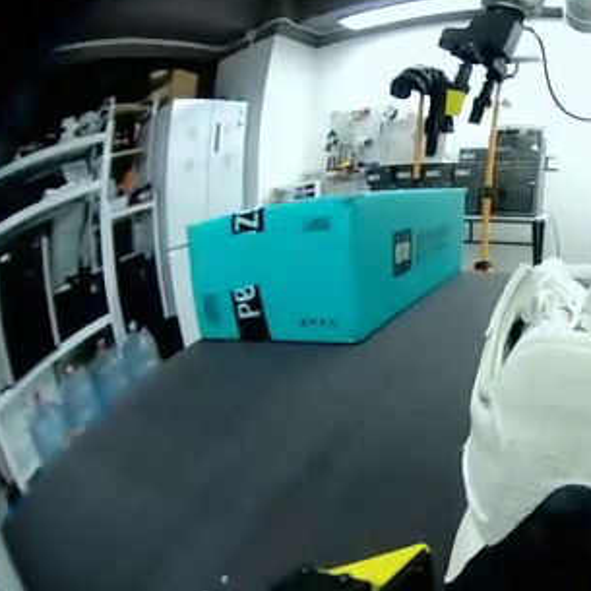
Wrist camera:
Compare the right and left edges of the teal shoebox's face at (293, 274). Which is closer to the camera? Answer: Right.
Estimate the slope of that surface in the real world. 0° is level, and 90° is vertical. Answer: 89°.
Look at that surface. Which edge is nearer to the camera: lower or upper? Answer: Upper.
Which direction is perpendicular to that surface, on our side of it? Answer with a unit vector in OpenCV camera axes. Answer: (-0.58, 0.27, -0.76)
